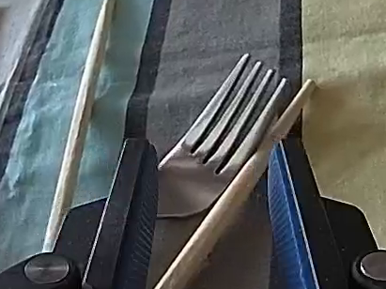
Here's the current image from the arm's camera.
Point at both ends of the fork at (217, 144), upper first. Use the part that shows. (271, 69) and (163, 219)
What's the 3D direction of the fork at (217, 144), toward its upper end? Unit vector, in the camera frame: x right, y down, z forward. (0.57, -0.78, 0.27)
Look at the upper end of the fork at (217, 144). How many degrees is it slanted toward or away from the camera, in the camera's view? 17° away.
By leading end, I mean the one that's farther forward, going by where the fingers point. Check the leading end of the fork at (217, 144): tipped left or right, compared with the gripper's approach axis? Right.
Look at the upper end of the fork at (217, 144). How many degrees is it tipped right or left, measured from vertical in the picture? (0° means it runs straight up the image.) 36° right.
